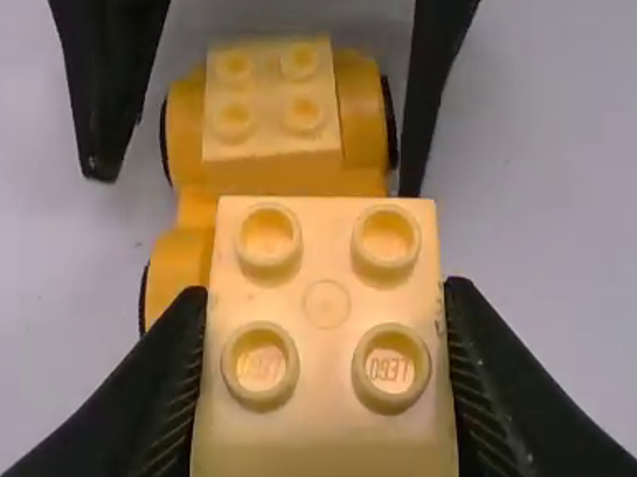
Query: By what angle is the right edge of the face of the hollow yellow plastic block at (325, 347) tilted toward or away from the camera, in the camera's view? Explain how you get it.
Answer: Normal (right, down, forward): (-0.03, -0.35, -0.94)
Result: Toward by 1°
